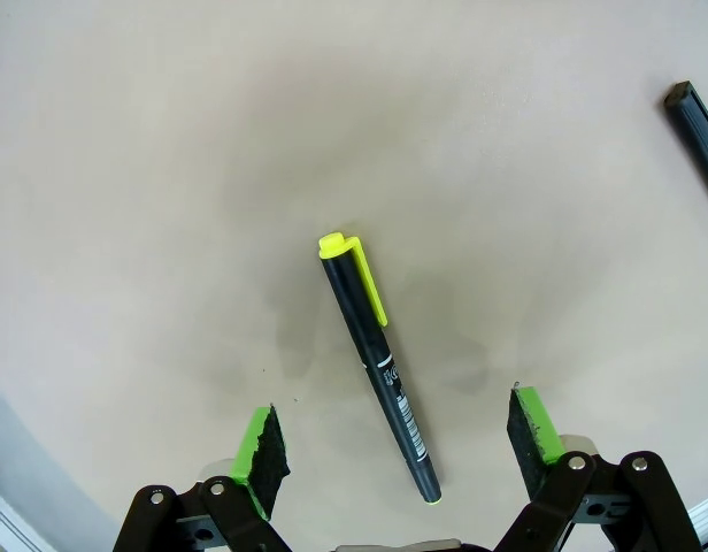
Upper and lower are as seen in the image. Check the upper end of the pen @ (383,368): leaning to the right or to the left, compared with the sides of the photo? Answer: To the left
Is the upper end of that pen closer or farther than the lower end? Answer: Closer
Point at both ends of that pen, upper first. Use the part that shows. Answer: (332,233) and (434,503)
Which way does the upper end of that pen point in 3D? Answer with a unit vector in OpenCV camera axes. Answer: x=-0.33, y=-0.89, z=-0.32
